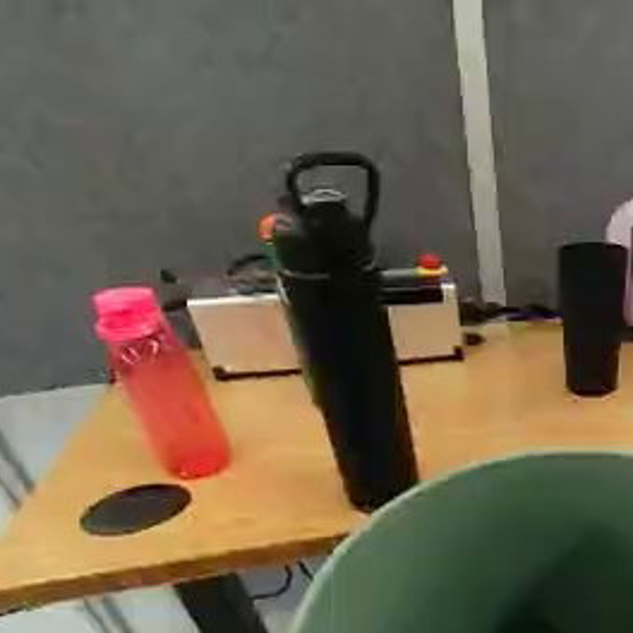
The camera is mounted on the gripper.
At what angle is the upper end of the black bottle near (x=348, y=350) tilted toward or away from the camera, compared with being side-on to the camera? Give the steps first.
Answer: Ends: upper (x=305, y=154); lower (x=383, y=507)
Axis, lower to upper (right, down, forward): x=-0.16, y=-0.95, z=-0.26
Result: Toward by 19 degrees
